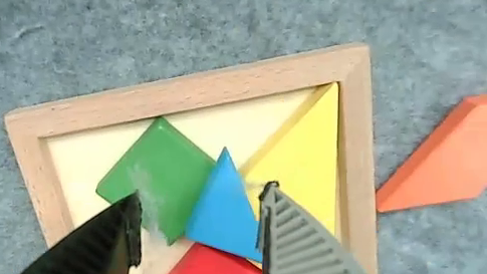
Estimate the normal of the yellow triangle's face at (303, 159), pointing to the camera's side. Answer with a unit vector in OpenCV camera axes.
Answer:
(0.18, 0.35, -0.92)
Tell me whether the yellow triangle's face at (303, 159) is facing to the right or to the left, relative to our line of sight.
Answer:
to the right
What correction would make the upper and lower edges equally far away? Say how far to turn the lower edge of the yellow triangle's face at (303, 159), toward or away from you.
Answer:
turn it 24 degrees toward me
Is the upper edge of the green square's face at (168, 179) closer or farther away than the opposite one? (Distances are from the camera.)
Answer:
closer
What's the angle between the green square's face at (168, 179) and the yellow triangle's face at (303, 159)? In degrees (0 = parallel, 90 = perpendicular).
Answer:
5 degrees
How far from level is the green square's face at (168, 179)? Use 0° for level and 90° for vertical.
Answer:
4 degrees
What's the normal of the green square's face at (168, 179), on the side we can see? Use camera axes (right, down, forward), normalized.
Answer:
(0.10, 0.31, -0.94)
